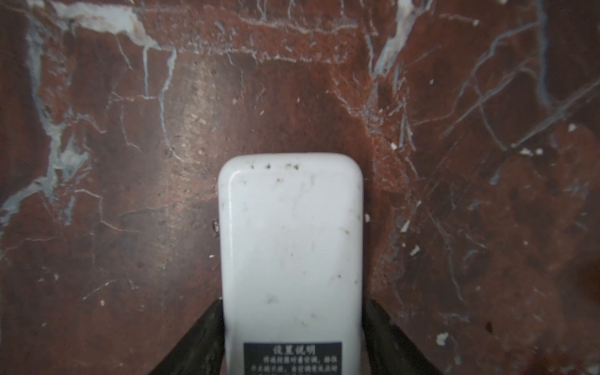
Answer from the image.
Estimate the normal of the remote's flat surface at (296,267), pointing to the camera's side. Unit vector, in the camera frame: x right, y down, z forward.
[0.04, 0.06, -1.00]
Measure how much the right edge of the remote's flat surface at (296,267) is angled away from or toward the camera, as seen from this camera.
1° away
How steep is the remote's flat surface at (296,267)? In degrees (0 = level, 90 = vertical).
2°
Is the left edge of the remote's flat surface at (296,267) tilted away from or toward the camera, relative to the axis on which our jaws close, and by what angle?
0°
